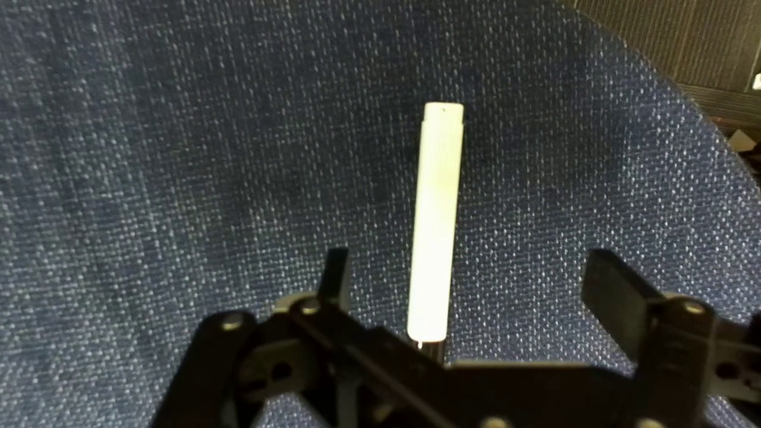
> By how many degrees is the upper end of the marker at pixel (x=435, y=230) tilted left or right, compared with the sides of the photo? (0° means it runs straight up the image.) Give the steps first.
Ends: upper (x=444, y=102); lower (x=425, y=360)
Result: 4° right
